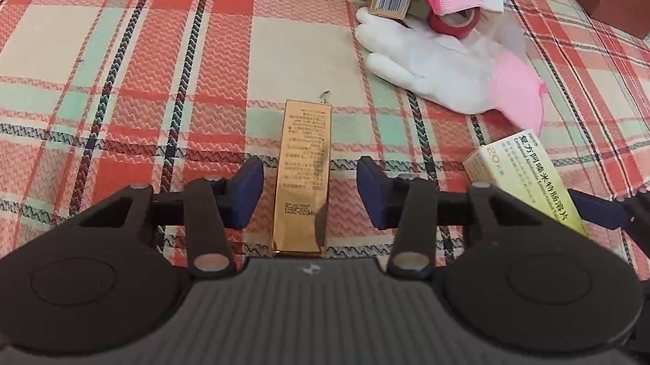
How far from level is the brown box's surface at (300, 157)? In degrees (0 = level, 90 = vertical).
8°
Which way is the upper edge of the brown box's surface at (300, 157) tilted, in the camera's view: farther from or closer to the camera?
farther from the camera
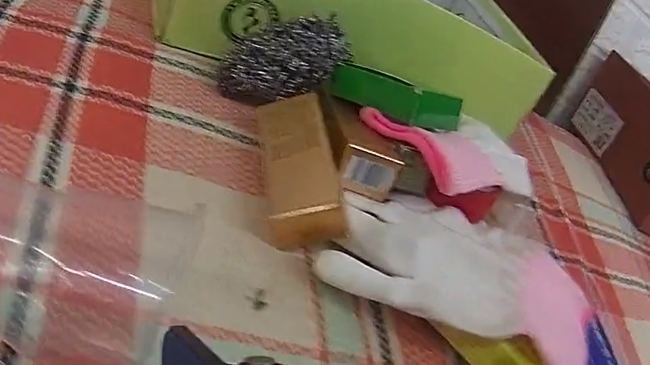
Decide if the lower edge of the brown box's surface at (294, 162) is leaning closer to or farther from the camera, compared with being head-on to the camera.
closer to the camera
